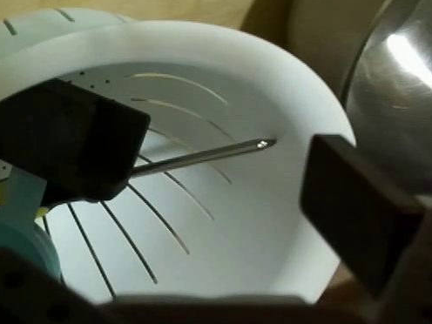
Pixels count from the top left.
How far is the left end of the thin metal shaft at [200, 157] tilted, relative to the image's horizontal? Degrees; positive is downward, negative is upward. 13
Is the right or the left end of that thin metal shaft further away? Left.
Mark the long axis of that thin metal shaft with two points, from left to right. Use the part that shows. [129, 173] and [275, 140]
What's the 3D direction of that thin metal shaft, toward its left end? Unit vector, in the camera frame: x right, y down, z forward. x=-0.93, y=0.23, z=0.29
